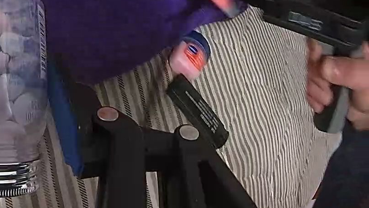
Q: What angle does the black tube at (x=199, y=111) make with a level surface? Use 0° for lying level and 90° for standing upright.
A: 3 deg
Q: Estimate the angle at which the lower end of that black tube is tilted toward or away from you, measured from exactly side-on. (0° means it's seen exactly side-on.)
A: 23 deg away
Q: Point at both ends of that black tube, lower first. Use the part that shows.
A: (x=225, y=143) and (x=170, y=80)
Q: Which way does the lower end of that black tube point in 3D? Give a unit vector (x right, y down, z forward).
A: x=0.65, y=0.68, z=0.33
